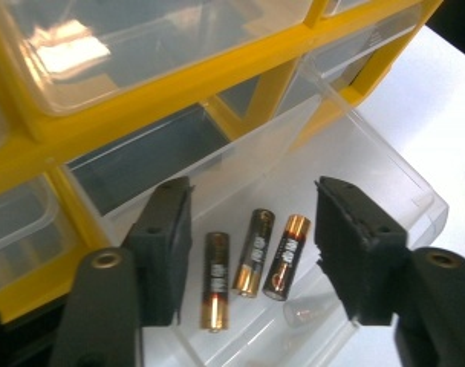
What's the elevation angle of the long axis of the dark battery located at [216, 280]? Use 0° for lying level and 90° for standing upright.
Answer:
1°
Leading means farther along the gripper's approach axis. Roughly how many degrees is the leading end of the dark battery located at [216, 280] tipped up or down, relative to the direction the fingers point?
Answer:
up by 44°
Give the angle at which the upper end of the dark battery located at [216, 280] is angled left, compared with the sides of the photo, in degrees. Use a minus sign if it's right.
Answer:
-3
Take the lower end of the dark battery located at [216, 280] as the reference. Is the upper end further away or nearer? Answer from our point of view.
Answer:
further away
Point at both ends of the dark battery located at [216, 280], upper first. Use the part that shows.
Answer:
[218, 232] and [213, 331]
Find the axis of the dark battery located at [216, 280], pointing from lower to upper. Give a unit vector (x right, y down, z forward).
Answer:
x=0.02, y=-0.88, z=0.47
